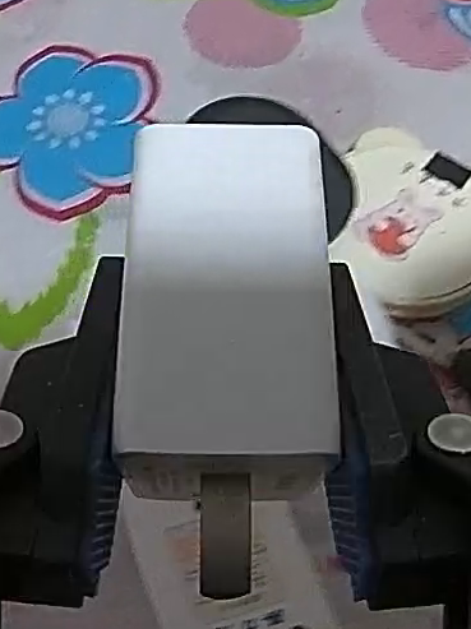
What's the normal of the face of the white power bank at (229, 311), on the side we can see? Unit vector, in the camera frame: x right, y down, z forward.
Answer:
(0.03, -0.41, -0.91)
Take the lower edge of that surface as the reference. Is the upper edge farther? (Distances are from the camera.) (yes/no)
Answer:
yes
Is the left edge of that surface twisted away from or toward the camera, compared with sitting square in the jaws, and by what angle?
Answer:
0°
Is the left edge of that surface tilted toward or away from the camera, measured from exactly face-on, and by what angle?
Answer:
1° toward the camera
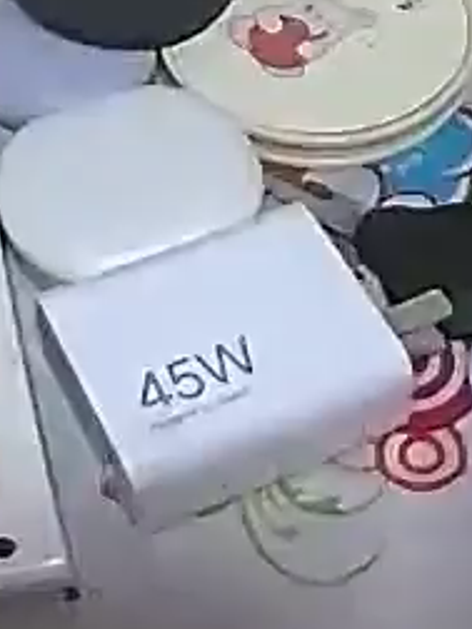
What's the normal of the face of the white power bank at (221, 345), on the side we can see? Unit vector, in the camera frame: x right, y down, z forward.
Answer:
(0.01, -0.52, -0.85)
